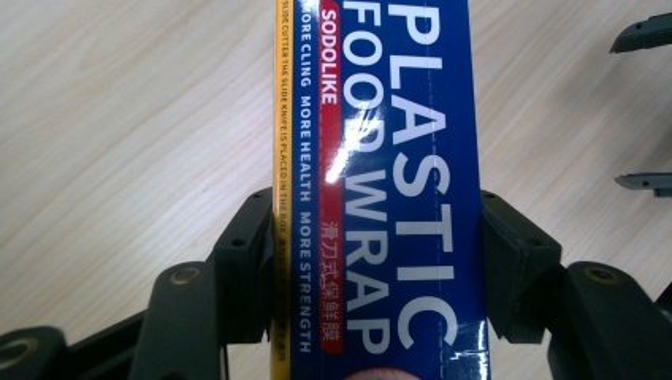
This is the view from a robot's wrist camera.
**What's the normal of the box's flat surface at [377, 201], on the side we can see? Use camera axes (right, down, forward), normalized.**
[0.05, -0.15, -0.99]

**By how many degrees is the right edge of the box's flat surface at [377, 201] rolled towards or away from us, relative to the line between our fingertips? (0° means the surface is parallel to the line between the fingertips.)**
away by 3 deg

